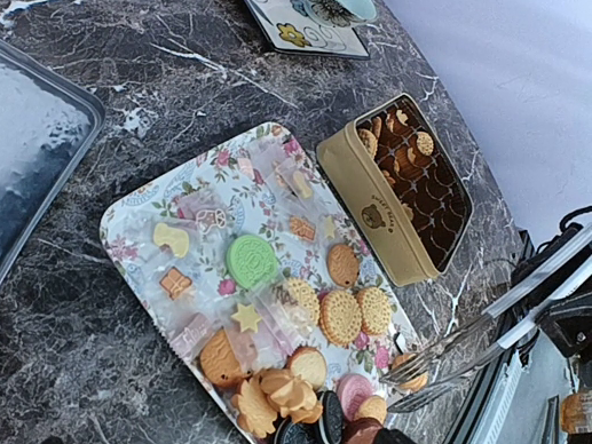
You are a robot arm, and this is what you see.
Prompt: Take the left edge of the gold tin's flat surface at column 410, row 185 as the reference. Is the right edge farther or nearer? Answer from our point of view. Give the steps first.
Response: Normal (right, down, forward): [0.63, -0.32, -0.71]
Result: Farther

